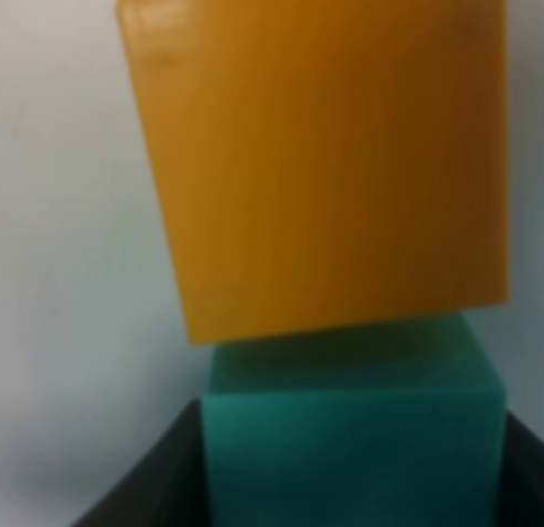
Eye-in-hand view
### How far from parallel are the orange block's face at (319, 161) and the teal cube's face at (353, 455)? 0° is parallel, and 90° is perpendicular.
5°

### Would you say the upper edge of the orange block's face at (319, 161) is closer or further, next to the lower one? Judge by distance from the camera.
Closer

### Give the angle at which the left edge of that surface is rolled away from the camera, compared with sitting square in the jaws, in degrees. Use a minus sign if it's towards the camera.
-4

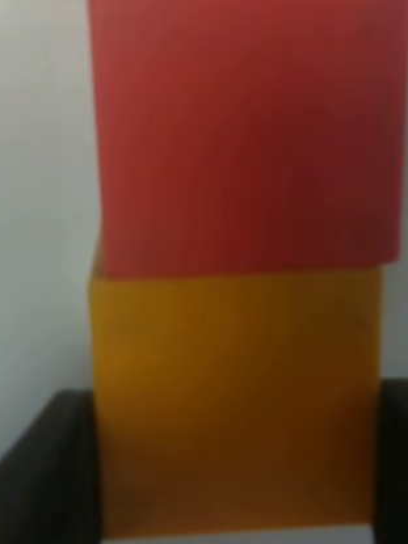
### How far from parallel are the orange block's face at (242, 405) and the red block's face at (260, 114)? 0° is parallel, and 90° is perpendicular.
4°

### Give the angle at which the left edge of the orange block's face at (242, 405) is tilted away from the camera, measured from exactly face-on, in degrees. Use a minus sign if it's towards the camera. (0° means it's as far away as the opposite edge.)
-7

